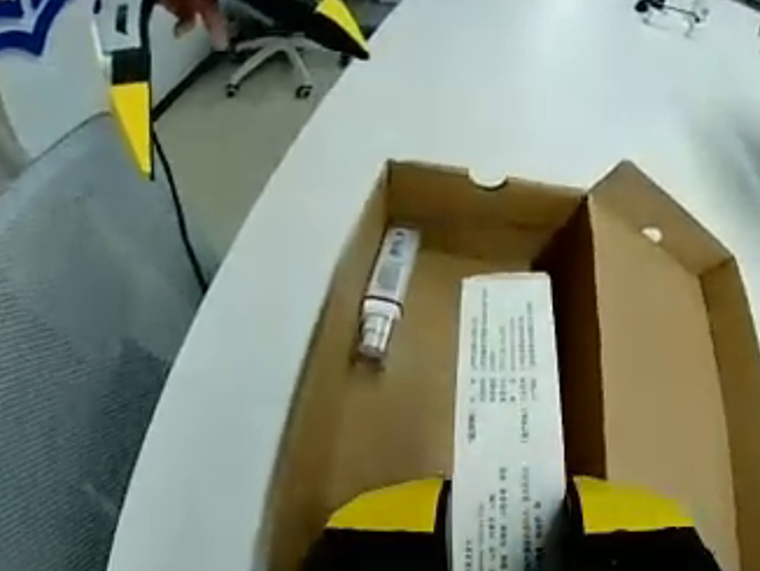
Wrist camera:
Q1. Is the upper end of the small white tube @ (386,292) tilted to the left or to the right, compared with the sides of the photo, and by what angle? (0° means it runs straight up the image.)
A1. right by 17°

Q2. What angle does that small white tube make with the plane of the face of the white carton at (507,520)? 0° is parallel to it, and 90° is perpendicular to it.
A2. 7°

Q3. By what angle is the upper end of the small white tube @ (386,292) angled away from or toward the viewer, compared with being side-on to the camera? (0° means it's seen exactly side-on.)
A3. away by 32°

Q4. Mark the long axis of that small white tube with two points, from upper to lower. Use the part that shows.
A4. (407,225) and (366,358)

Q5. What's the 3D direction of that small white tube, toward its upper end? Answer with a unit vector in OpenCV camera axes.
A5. (0.26, -0.81, 0.52)

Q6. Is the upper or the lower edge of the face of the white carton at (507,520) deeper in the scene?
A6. upper

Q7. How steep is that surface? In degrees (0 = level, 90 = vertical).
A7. 12°

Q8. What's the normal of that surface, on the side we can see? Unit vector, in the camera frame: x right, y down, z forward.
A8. (-0.20, -0.67, -0.72)

